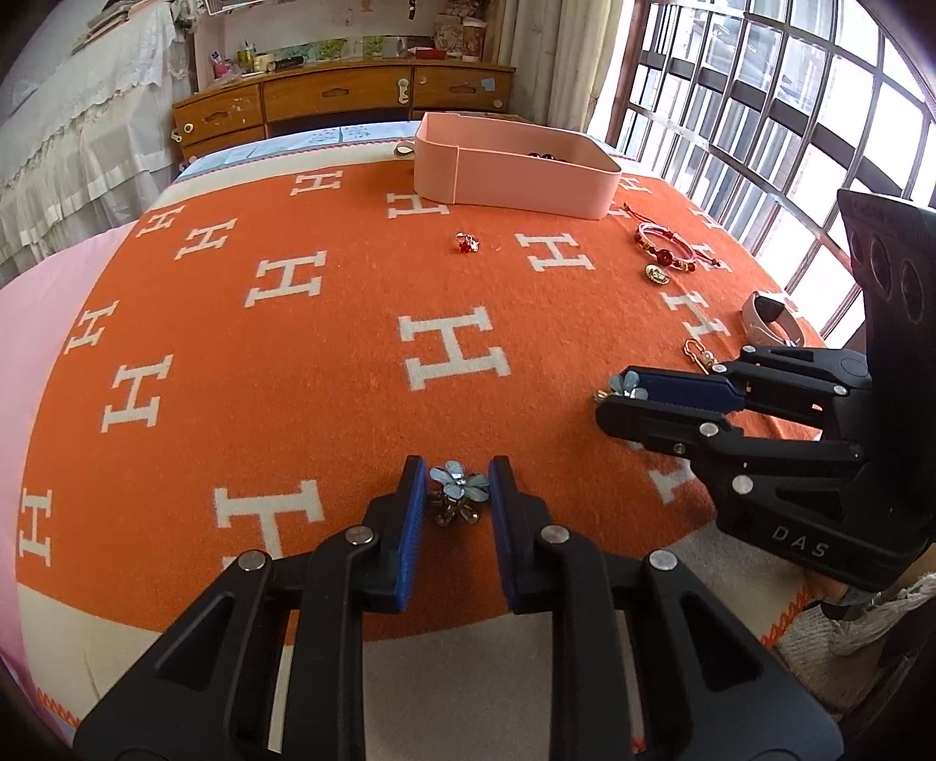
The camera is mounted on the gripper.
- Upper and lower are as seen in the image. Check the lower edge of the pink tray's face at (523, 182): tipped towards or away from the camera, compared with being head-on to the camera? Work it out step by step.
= Normal (right, down, forward): x=0.02, y=0.81, z=-0.59
Result: away
